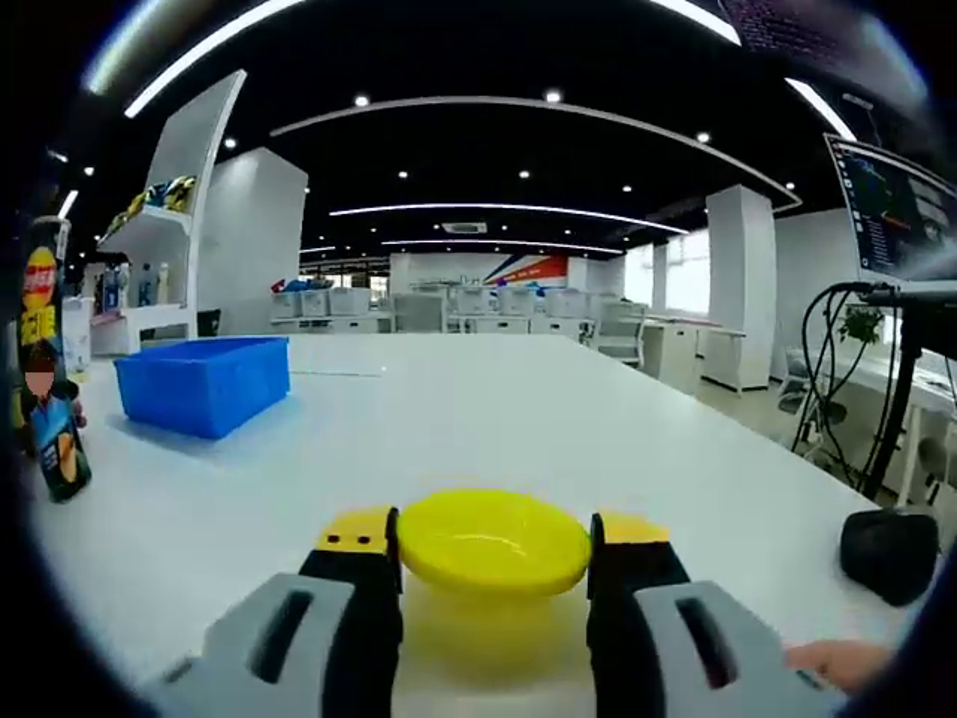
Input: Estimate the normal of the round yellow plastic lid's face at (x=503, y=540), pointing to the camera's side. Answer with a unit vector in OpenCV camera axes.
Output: x=0.06, y=-0.99, z=-0.13
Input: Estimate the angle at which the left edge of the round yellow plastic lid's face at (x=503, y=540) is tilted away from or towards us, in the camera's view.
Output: towards by 7°
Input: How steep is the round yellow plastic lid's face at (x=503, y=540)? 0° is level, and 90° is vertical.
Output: 4°
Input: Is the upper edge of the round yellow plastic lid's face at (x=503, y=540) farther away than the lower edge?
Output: yes
